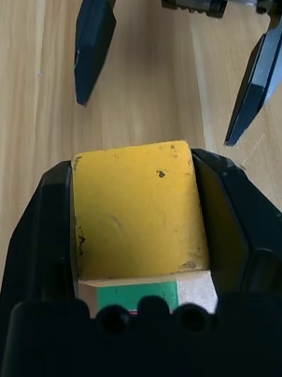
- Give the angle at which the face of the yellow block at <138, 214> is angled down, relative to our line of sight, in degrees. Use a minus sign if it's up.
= -11
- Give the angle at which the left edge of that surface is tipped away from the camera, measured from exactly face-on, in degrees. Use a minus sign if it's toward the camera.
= 3
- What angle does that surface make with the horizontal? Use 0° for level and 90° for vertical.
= 3 degrees
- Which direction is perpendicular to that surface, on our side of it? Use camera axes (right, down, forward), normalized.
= x=-0.05, y=-0.26, z=-0.96
